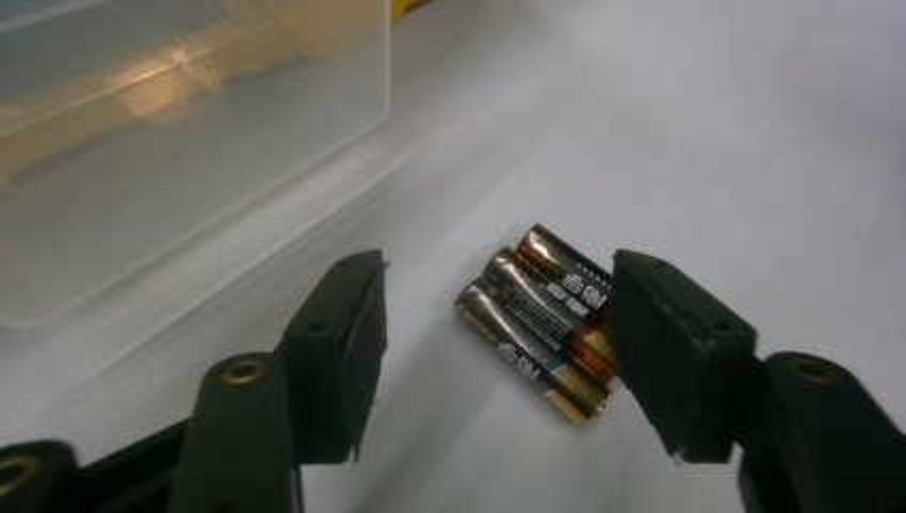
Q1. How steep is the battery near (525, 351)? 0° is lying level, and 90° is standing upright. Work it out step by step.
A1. Ends: left (461, 292); right (595, 416)
Axis, right to left (right, down, forward): [-0.70, -0.63, 0.35]
Up: [0.10, -0.53, -0.84]
Result: 2°

